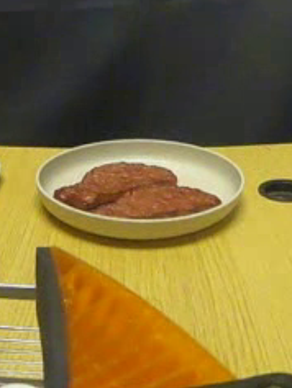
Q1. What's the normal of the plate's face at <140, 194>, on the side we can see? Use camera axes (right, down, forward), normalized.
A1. x=0.06, y=-0.89, z=-0.45

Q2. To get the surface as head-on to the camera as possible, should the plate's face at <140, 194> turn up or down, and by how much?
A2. Turn it down by 63 degrees.

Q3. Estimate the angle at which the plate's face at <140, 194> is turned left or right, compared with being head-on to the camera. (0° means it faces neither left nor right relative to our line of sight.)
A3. Right by 7 degrees.

